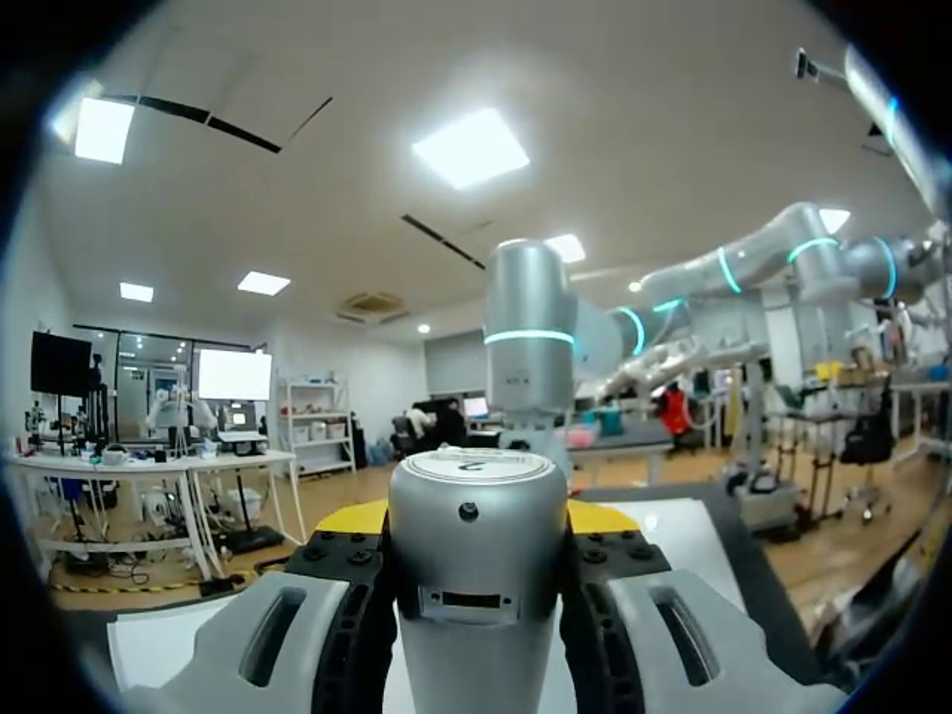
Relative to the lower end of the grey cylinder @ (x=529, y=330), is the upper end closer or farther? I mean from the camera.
Farther.

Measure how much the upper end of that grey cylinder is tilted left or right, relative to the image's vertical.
2° left.

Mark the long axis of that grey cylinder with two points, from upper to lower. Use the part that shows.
(x=525, y=240) and (x=531, y=421)

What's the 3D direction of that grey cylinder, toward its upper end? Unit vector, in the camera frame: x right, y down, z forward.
(0.00, -0.99, 0.11)

